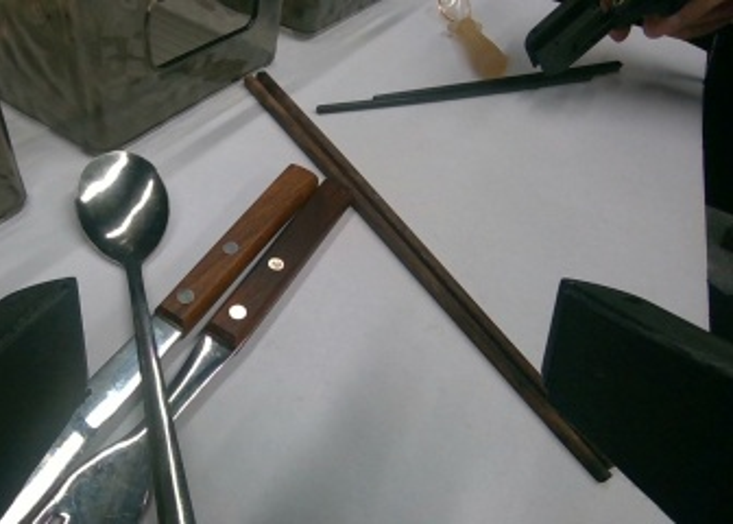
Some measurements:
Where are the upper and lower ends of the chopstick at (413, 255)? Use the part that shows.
(251, 73) and (610, 476)
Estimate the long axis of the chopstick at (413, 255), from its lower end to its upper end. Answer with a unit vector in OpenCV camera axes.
[-0.56, -0.71, 0.42]
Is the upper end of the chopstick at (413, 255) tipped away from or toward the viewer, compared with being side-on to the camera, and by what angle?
29° away
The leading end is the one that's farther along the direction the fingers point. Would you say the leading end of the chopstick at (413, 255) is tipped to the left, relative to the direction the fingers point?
Yes
